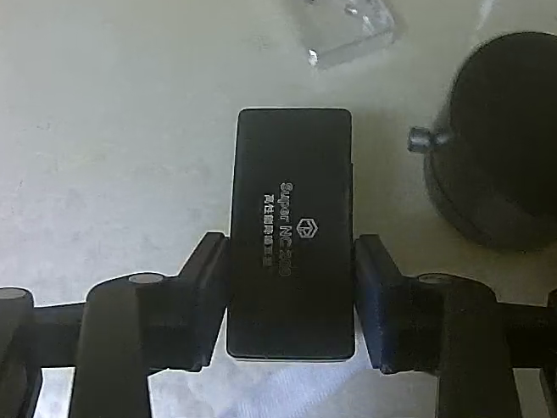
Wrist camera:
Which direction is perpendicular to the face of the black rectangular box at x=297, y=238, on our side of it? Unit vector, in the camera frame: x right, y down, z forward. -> x=-0.02, y=-0.38, z=-0.92
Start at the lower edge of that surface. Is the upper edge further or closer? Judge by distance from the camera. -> further
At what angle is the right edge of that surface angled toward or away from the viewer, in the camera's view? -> 0 degrees
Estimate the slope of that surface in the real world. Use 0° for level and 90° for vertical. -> 4 degrees
